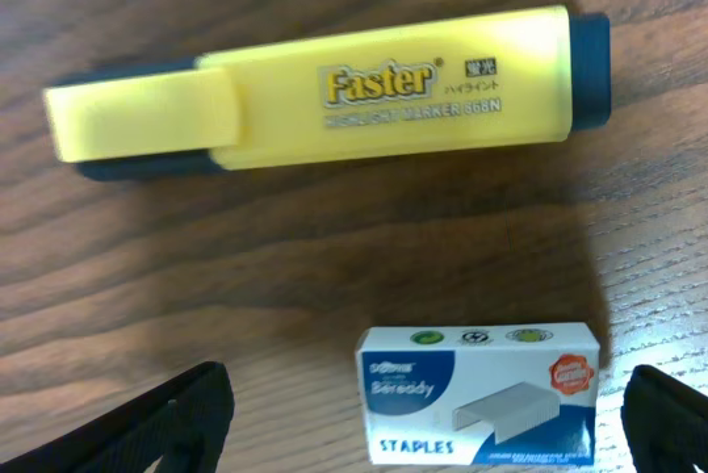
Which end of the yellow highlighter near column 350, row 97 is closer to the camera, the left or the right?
Right
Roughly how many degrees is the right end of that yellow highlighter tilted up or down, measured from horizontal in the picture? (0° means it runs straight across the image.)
Up by 8°
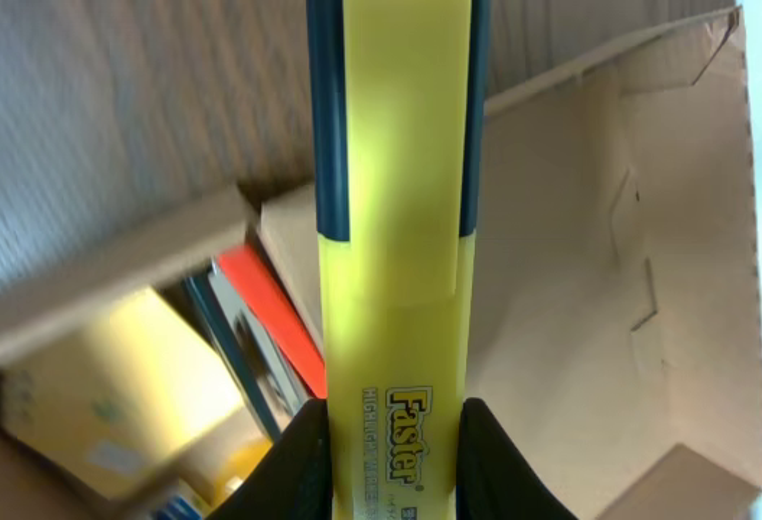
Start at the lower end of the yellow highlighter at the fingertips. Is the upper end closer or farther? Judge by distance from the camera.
Closer
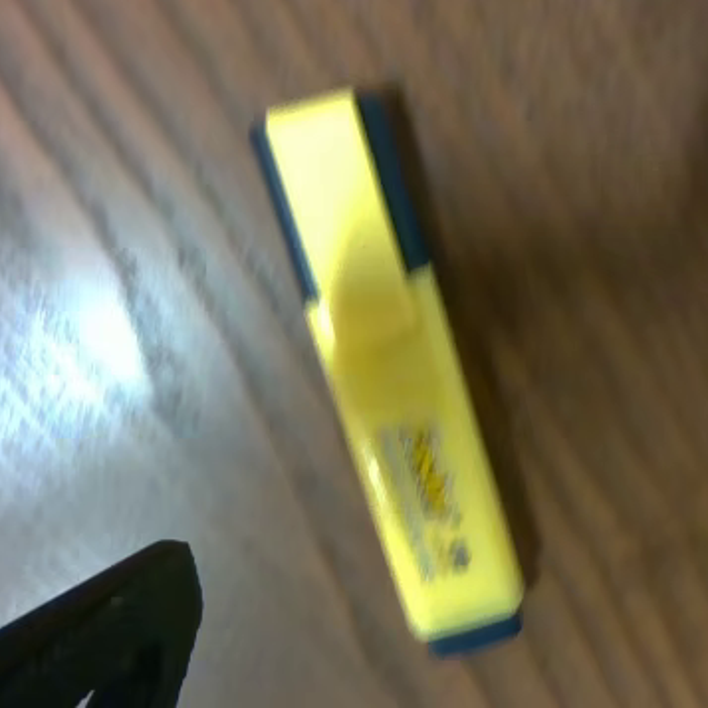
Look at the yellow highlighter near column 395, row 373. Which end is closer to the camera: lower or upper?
Upper
